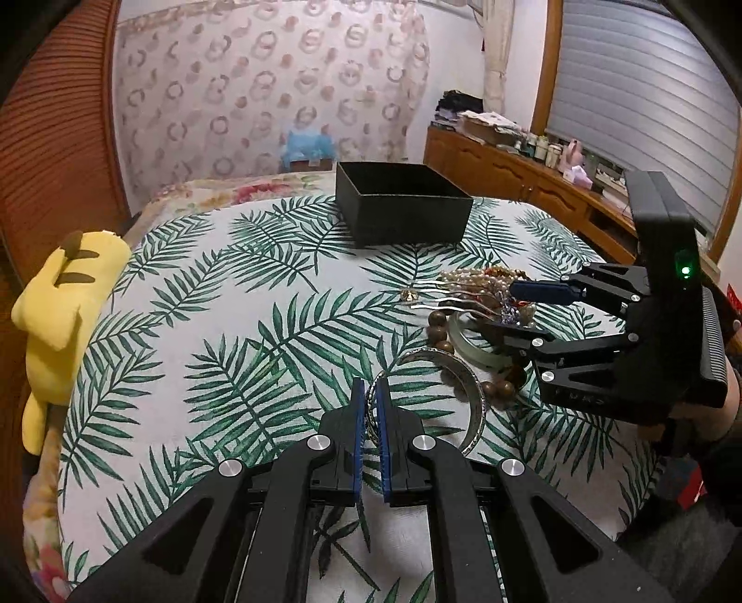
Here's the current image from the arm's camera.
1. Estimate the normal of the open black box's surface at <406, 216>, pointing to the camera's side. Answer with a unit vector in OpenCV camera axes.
x=0.26, y=0.68, z=-0.69
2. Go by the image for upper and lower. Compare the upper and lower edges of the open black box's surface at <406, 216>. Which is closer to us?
Upper
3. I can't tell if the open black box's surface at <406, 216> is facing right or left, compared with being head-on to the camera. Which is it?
Right
